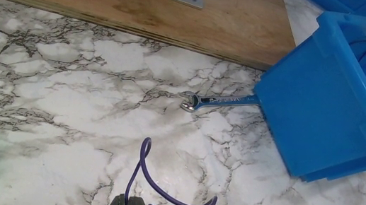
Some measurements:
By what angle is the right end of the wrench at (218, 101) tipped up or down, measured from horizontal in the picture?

2 degrees up

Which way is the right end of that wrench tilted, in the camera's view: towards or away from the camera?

away

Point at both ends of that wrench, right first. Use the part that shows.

(259, 100) and (179, 102)

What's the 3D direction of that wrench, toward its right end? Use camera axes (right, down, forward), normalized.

x=0.83, y=-0.01, z=0.56

